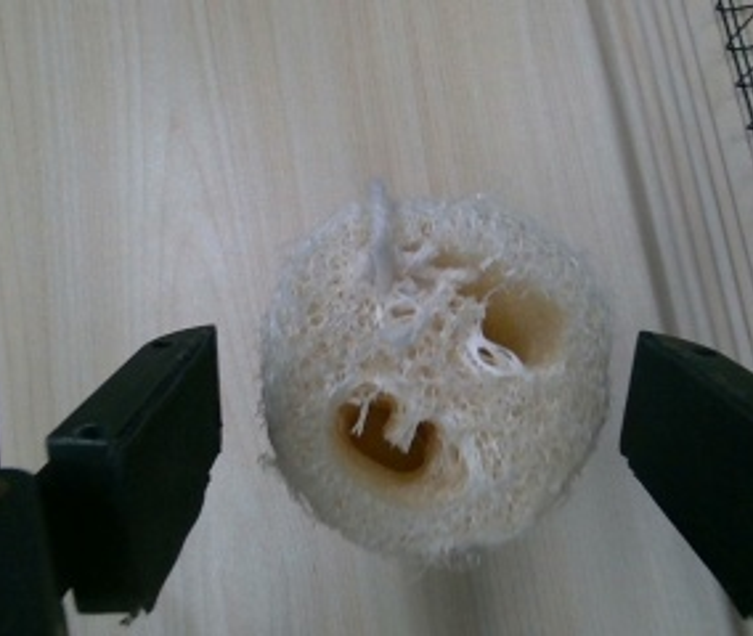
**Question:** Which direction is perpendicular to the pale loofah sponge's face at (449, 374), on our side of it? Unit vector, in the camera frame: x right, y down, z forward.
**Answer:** [0.03, 0.06, -1.00]

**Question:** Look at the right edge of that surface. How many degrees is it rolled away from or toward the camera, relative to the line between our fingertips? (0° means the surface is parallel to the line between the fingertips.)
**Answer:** 0 degrees

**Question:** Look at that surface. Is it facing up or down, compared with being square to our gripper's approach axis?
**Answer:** up

